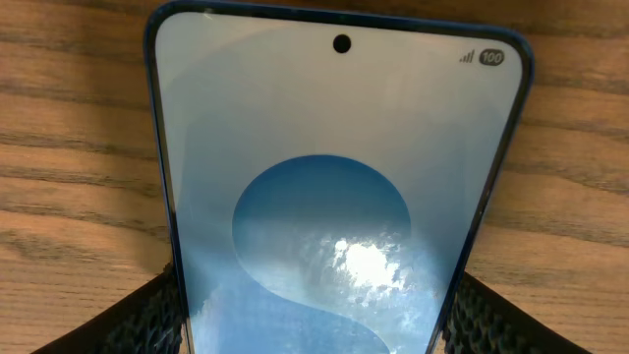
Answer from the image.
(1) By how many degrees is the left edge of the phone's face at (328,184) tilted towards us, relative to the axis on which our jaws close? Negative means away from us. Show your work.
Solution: Normal (right, down, forward): (0.00, 0.40, -0.91)
Line between the fingertips: (1.00, 0.01, -0.01)
Result: 0
